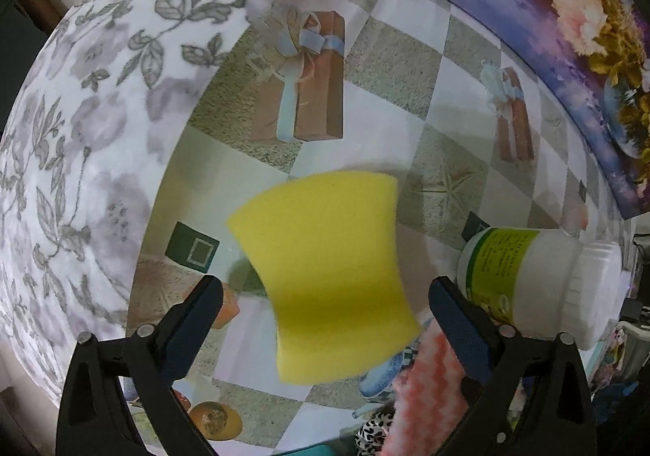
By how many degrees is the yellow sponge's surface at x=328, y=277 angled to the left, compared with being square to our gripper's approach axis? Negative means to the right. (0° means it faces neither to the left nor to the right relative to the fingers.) -12
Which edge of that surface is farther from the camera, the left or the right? right
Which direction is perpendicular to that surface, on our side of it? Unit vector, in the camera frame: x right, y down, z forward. [0.22, 0.07, -0.97]
